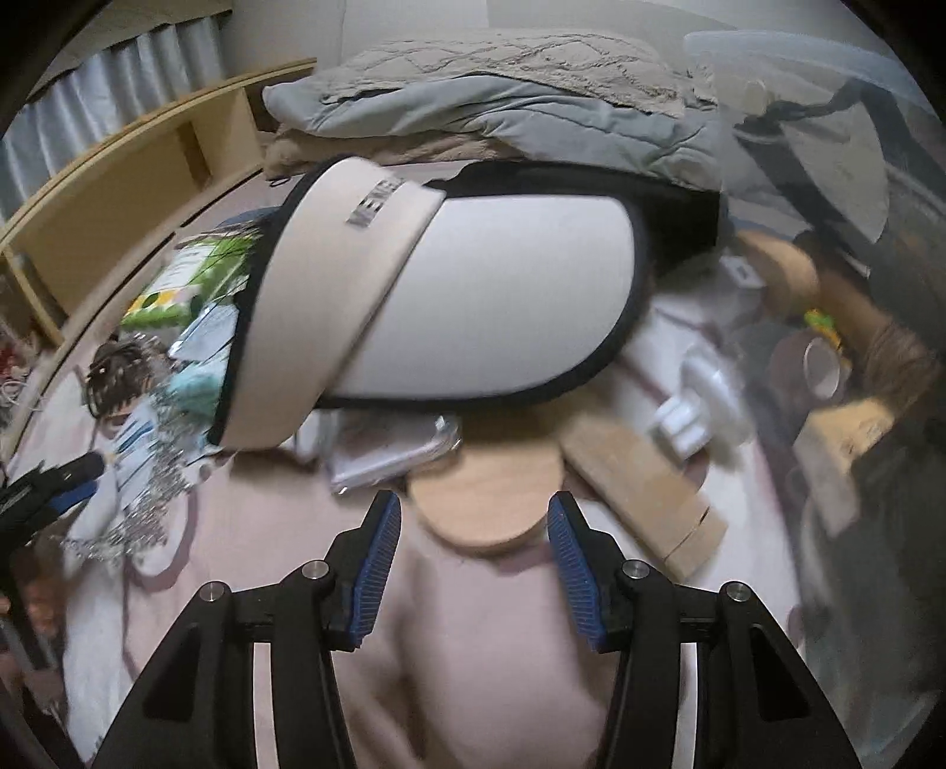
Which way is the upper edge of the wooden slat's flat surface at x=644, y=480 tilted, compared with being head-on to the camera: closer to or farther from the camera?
Farther
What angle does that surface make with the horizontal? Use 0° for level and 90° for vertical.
8°
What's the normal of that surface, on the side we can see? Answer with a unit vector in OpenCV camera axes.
[-0.03, -0.74, -0.67]
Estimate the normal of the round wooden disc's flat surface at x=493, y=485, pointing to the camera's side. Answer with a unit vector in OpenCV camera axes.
[-0.13, -0.62, -0.77]
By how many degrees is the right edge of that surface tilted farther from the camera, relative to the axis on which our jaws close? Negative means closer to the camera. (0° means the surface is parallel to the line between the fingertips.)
-7
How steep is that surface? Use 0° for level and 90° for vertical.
3°
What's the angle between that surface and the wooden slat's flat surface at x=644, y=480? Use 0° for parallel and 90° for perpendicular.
11°
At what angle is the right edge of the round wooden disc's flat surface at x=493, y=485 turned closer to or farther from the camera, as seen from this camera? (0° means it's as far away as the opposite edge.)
Closer by 5°
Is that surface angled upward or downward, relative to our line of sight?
Up
